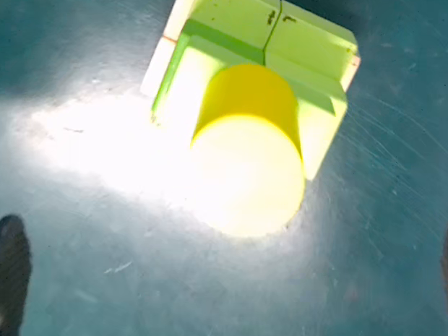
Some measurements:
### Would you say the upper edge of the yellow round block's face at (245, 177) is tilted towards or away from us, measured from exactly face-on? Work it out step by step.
Normal (right, down, forward): (-0.11, 0.54, -0.83)
Result: Towards

